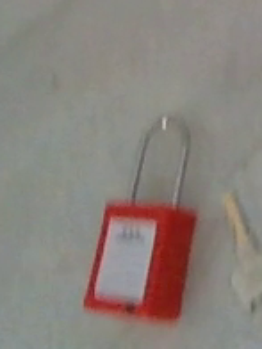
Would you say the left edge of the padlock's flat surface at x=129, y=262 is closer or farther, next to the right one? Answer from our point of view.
farther
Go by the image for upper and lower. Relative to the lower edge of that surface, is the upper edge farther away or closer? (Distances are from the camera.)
farther away
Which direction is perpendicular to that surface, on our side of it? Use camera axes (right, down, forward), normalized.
[-0.64, -0.21, -0.74]
